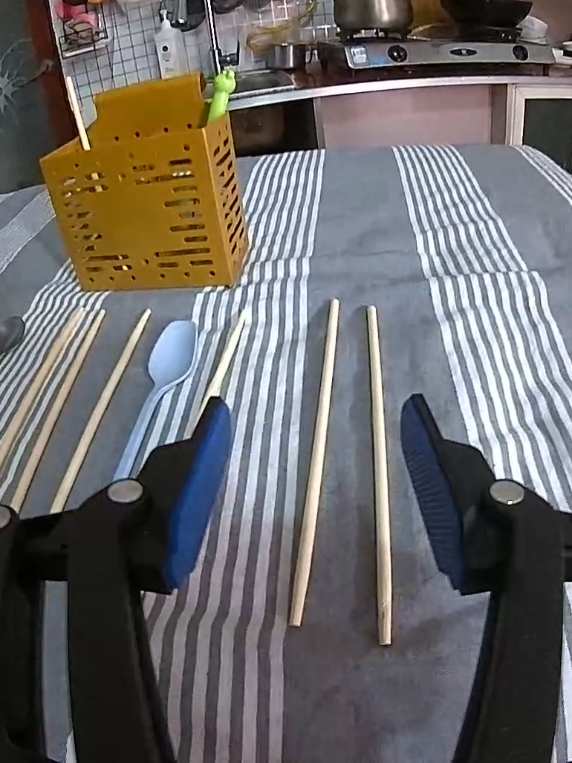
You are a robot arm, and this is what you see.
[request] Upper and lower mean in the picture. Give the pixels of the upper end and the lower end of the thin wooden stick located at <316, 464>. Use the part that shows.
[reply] <336, 299> and <295, 626>
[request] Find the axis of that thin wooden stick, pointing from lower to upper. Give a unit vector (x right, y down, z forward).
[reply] x=0.15, y=-0.73, z=0.67
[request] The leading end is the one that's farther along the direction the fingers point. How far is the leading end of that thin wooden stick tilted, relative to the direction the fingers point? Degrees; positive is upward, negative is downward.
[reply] 21
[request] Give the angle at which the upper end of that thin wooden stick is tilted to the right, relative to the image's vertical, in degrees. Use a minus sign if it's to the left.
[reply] 7
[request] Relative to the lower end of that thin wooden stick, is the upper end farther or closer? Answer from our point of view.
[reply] Farther.
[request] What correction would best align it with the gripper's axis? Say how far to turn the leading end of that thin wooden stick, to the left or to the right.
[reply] Turn it left by 7 deg.
